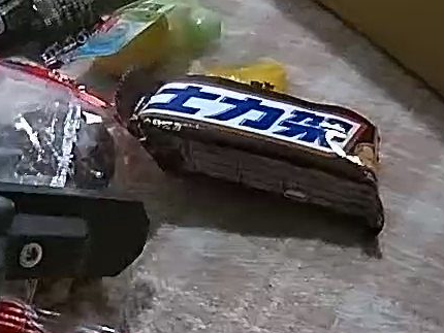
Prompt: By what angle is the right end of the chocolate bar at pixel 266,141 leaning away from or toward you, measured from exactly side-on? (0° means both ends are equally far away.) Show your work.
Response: Ends: right 397,183; left 134,104
Axis, left to right (right, down, forward): [0.95, 0.28, -0.10]
Result: toward by 3 degrees

